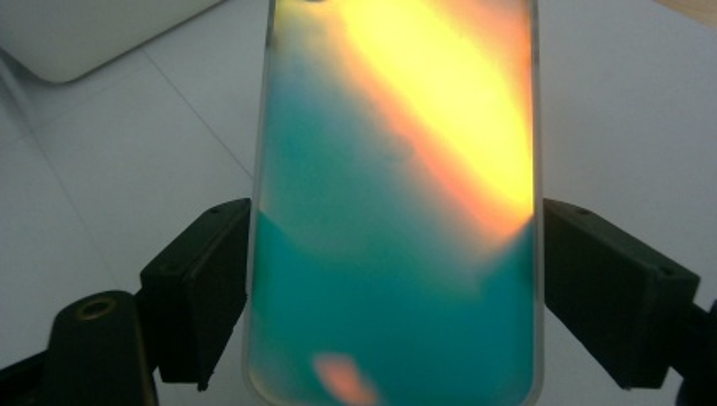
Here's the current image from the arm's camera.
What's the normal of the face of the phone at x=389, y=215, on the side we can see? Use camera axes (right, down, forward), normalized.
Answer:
(-0.02, -0.07, -1.00)
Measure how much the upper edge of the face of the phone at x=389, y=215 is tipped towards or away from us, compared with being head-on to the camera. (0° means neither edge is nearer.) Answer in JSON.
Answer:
{"direction": "away", "degrees": 2}
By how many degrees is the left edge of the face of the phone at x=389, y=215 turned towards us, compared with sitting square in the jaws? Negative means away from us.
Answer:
-2
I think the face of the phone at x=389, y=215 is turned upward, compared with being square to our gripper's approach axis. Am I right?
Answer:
yes
